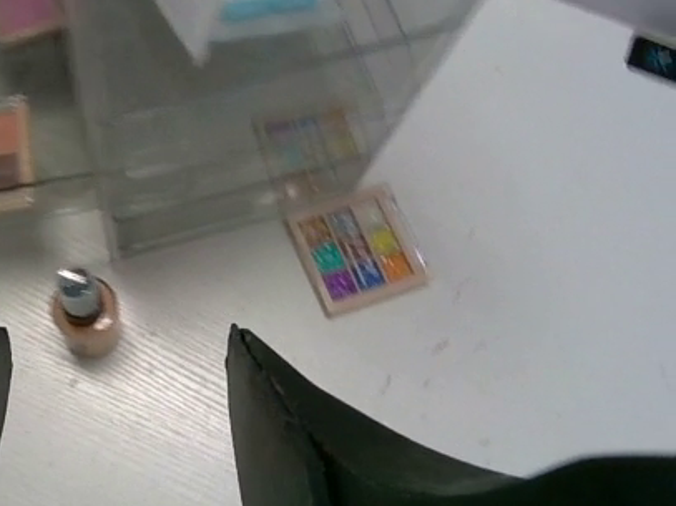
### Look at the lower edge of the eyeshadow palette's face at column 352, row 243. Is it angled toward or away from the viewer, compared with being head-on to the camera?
Toward the viewer.

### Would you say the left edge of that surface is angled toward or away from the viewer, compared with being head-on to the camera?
Toward the viewer.

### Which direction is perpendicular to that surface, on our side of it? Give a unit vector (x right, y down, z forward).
[0.24, -0.39, -0.89]

